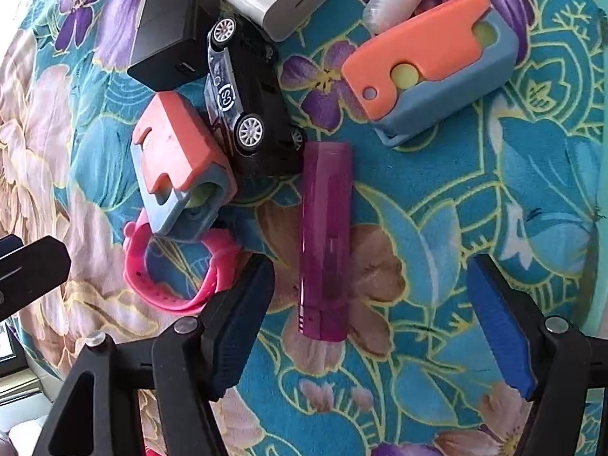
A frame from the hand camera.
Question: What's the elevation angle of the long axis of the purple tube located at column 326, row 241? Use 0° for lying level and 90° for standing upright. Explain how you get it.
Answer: Ends: upper column 329, row 142; lower column 325, row 341
Axis, lower to upper (right, down, forward): [0.03, -1.00, -0.10]
Up: [-0.29, 0.07, -0.96]
Result: 1°

